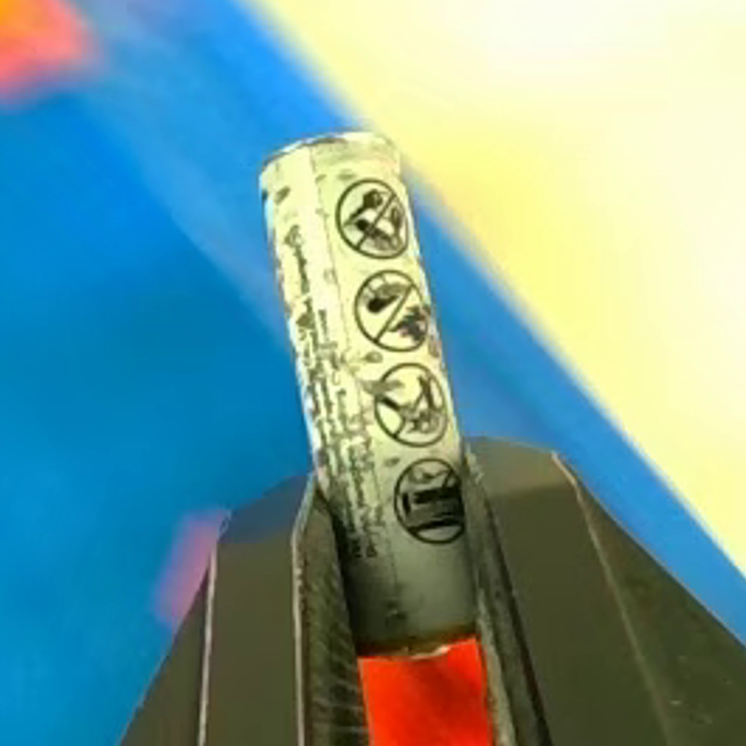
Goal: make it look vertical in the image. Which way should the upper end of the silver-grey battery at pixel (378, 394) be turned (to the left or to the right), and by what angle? Turn it to the right by 10 deg
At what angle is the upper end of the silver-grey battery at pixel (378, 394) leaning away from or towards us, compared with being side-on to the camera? Away from us by 14 deg
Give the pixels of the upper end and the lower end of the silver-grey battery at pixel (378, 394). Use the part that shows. (332, 134) and (423, 652)
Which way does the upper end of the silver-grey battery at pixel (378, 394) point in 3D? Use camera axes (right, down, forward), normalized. x=-0.17, y=-0.95, z=0.25
